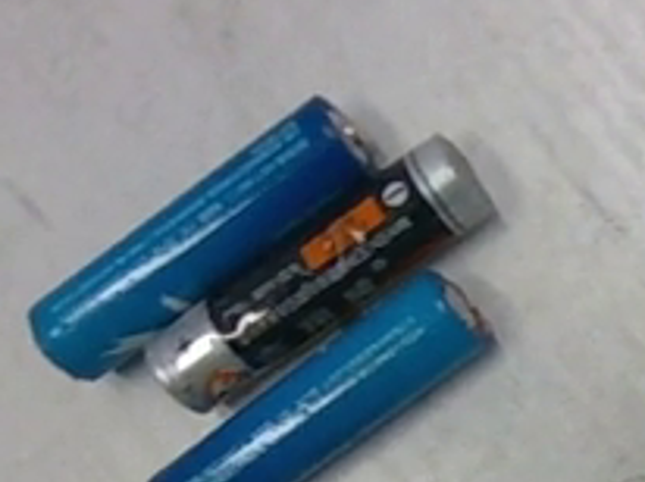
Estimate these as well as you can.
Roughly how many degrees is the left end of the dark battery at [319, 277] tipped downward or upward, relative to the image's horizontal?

35 degrees downward.

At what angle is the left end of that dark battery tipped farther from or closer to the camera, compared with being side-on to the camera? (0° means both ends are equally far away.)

16 degrees farther from the camera.

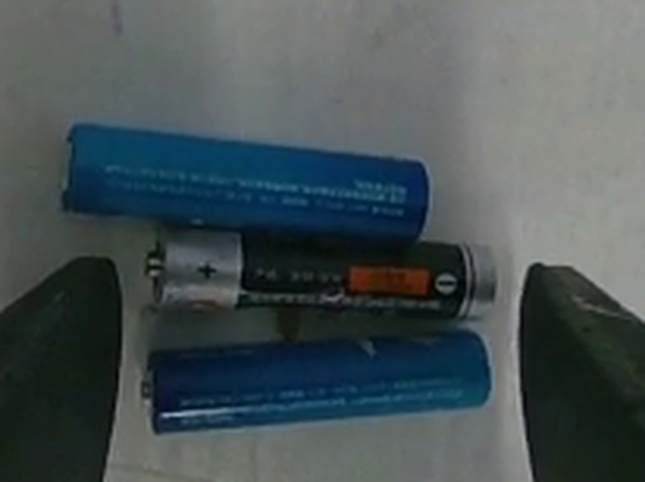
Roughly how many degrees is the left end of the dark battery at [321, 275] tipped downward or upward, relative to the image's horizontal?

3 degrees upward.

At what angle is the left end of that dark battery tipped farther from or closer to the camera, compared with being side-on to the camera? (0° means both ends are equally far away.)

16 degrees closer to the camera.

